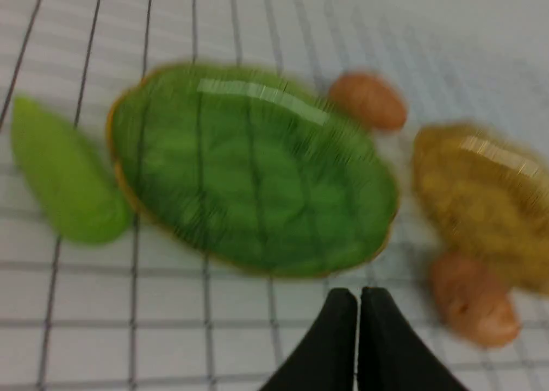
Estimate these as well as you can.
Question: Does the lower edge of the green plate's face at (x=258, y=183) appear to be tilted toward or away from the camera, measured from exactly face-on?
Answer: toward the camera

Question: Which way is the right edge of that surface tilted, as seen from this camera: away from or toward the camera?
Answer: away from the camera

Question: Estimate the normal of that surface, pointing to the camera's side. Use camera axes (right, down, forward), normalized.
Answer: x=0.32, y=-0.59, z=-0.74

